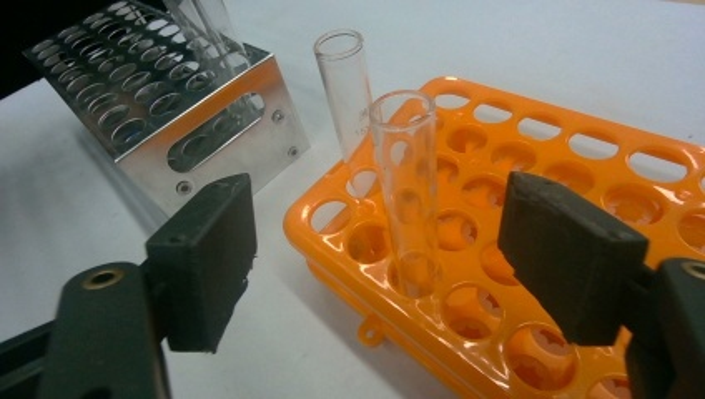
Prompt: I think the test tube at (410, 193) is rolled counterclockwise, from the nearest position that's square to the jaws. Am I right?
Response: Yes.

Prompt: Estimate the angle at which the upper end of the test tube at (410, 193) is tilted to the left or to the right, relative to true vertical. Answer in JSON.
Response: {"direction": "right", "degrees": 2}

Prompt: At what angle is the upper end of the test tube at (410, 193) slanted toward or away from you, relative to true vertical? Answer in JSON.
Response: {"direction": "away", "degrees": 8}

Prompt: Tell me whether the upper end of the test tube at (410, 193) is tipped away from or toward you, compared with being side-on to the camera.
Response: Toward.

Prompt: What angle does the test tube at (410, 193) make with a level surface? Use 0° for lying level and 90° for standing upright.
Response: 82°.

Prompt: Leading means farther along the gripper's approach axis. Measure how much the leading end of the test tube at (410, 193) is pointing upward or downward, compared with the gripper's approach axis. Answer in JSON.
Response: {"direction": "down", "degrees": 64}

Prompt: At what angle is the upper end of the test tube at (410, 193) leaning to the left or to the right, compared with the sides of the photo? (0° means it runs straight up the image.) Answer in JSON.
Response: {"direction": "left", "degrees": 6}

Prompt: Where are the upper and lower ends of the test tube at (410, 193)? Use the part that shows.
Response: (399, 90) and (420, 296)

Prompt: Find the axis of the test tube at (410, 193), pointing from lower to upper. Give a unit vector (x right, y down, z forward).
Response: (-0.18, -0.72, -0.67)

